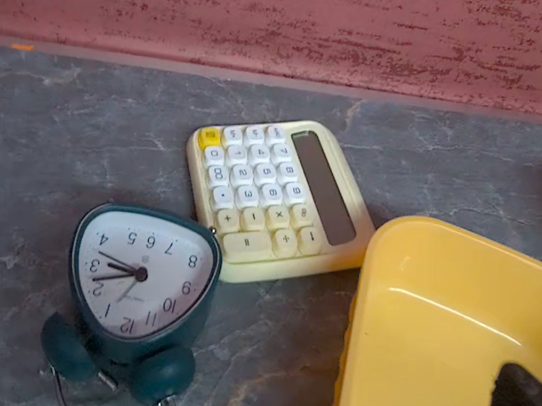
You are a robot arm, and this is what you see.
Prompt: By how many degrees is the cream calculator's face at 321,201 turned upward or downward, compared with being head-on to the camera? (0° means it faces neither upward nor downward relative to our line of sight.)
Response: Upward by 40°

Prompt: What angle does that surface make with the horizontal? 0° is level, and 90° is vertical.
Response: 2°

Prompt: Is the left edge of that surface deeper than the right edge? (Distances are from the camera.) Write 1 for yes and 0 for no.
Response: 0

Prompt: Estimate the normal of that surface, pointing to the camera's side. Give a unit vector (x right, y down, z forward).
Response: (0.26, -0.61, -0.75)

